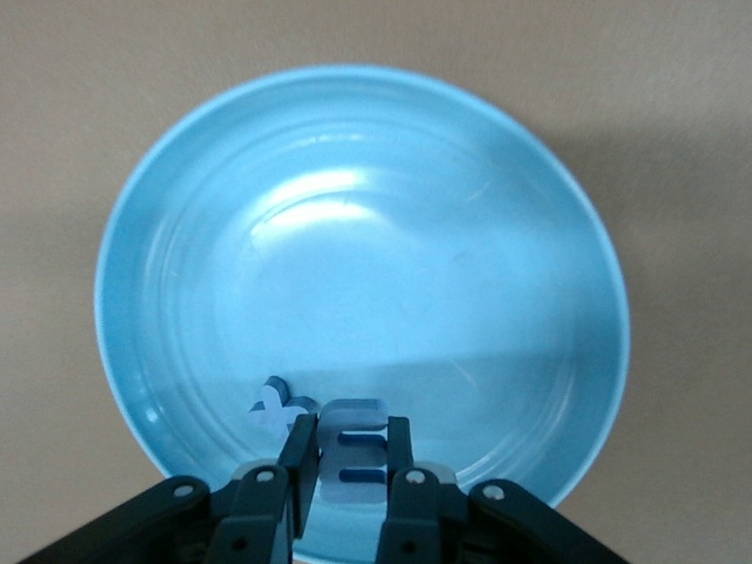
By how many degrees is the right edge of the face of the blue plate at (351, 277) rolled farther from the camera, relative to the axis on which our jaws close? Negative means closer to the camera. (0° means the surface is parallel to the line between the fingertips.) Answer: -7
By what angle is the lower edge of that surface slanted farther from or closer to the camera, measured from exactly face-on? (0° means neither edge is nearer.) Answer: farther by 15°
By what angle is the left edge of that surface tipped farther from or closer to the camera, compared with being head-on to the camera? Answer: farther by 11°
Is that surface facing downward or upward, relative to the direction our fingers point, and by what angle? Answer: down by 11°
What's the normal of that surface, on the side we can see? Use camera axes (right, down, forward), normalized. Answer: x=-0.13, y=0.27, z=-0.95
